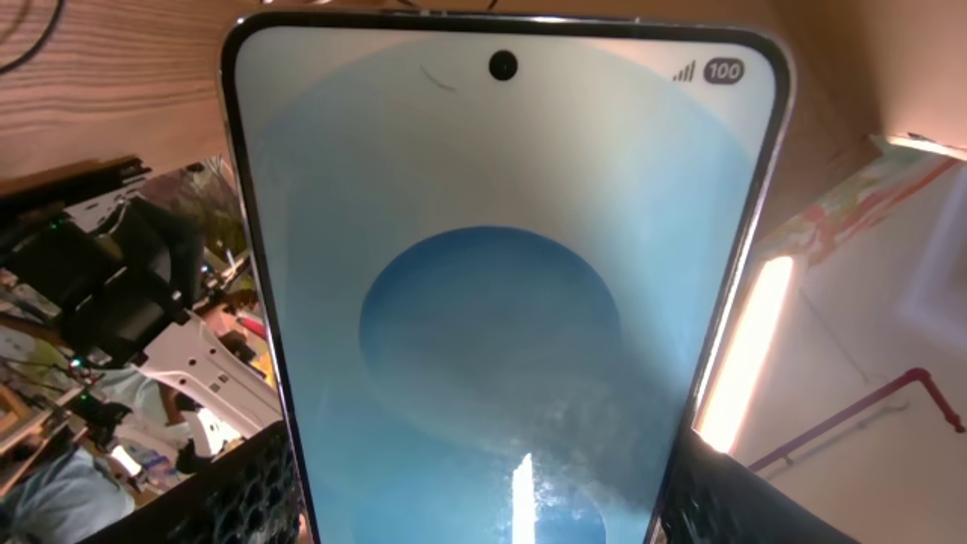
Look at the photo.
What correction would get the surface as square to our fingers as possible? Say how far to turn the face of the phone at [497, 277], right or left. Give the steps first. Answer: Normal (right, down, forward): x=-0.02, y=0.41, z=-0.91
Fingers: x=0.00, y=-0.44, z=0.90
Result: Turn it right by 1°.
